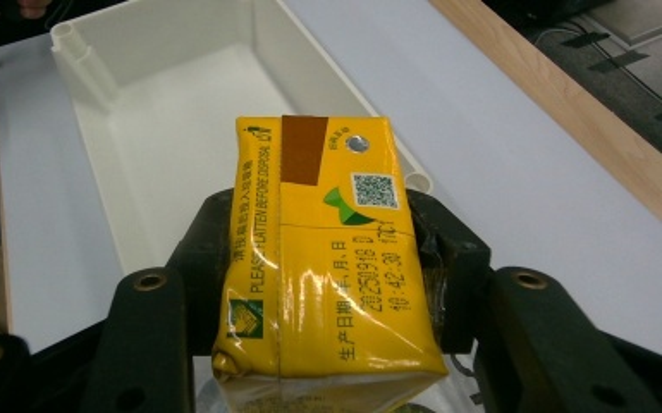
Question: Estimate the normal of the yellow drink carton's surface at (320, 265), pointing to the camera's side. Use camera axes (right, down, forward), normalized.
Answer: [0.10, -0.50, -0.86]

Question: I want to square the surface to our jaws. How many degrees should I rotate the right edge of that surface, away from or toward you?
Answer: Turn it toward me by 1 degree

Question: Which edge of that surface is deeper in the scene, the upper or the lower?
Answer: The upper edge

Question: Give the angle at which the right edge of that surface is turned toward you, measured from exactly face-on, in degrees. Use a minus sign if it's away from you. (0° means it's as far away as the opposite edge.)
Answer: -5

